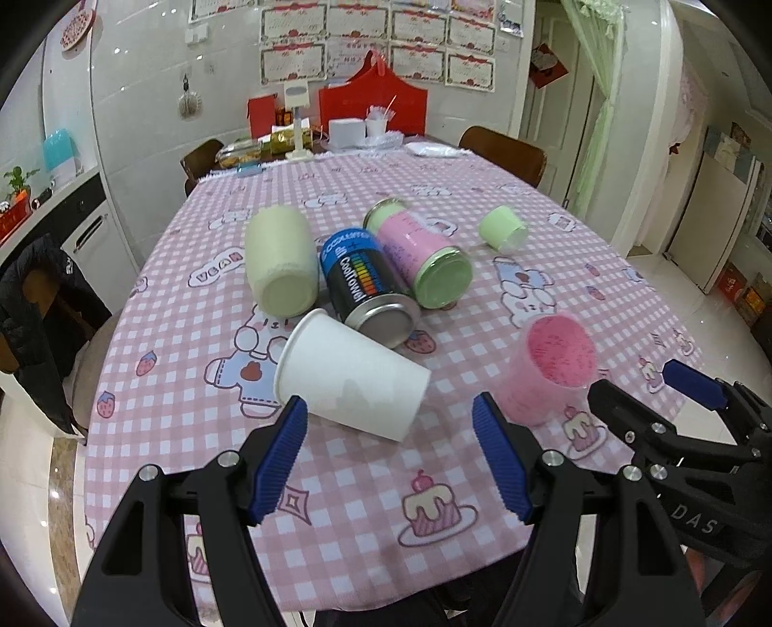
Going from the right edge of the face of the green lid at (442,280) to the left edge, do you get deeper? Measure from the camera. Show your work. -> Normal (right, down, forward): (0.39, 0.58, -0.72)
Result: No
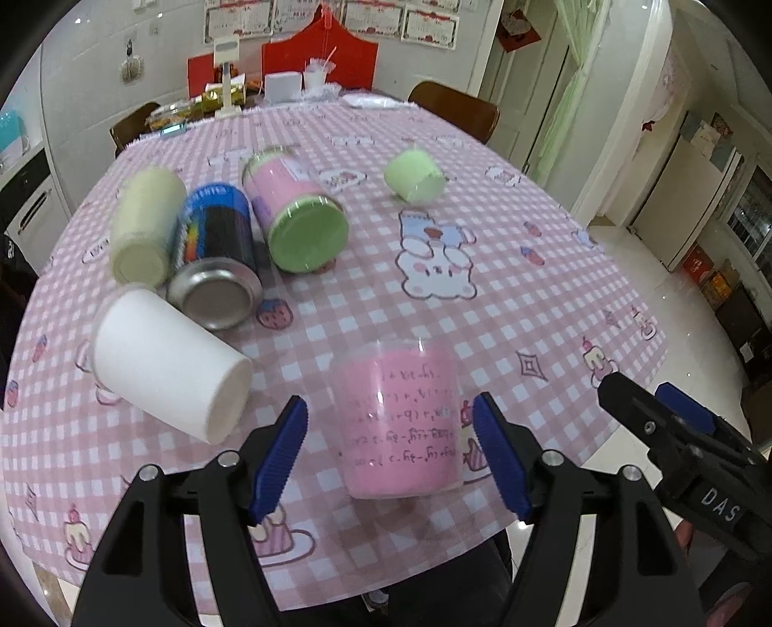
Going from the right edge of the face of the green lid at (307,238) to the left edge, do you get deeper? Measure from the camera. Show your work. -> Normal (right, down, forward): (0.49, 0.66, -0.57)
Result: No
